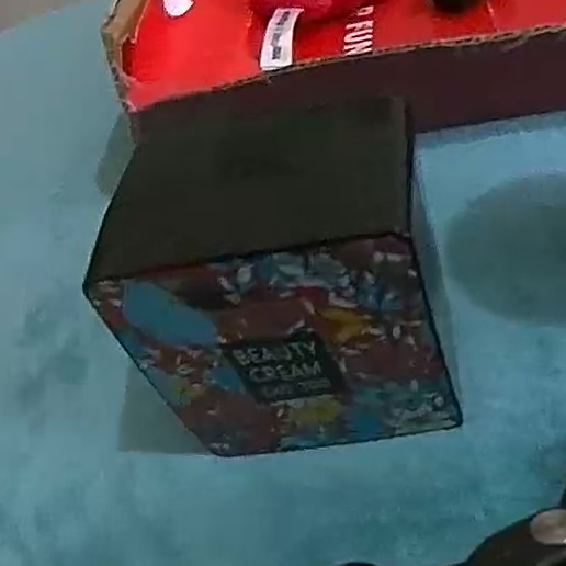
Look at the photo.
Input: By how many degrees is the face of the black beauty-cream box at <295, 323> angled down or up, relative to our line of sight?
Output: 52 degrees down
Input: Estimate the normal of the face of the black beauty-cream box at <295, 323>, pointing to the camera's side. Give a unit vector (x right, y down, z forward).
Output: (-0.09, 0.74, -0.66)
